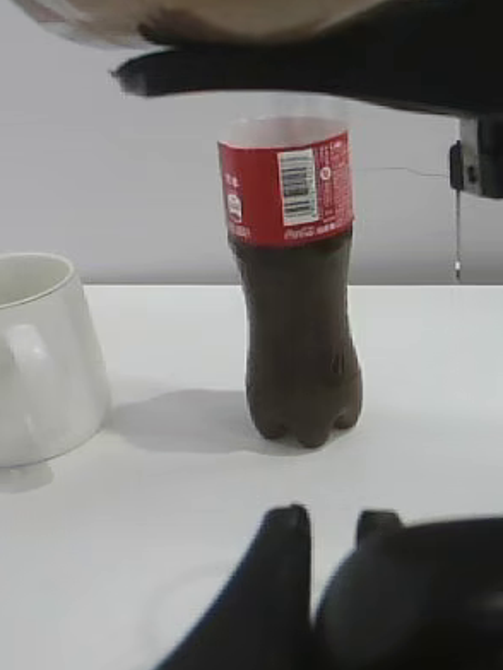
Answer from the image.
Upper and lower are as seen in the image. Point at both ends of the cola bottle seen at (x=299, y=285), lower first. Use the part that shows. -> (x=307, y=447) and (x=290, y=117)
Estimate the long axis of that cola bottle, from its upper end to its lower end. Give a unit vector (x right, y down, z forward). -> (0.07, 0.90, 0.44)
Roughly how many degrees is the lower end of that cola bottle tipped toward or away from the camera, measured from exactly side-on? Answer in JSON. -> {"direction": "away", "degrees": 24}
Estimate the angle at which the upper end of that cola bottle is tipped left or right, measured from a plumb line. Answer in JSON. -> {"direction": "right", "degrees": 1}
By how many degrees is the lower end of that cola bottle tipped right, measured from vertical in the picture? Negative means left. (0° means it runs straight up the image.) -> 3
